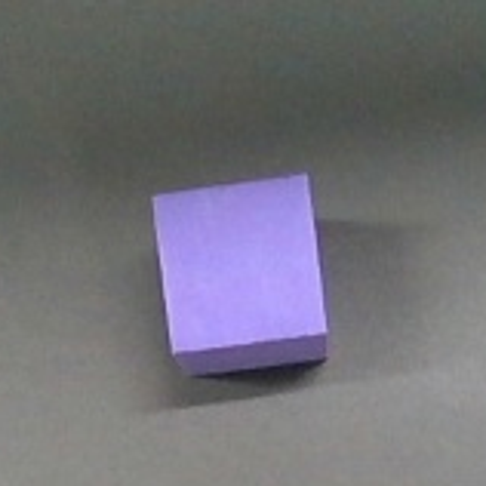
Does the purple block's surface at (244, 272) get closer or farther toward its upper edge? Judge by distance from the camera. Farther
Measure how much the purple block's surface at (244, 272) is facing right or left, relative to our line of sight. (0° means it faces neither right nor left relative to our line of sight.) Left by 5 degrees
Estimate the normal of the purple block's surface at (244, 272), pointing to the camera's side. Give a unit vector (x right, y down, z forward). (-0.09, -0.23, -0.97)
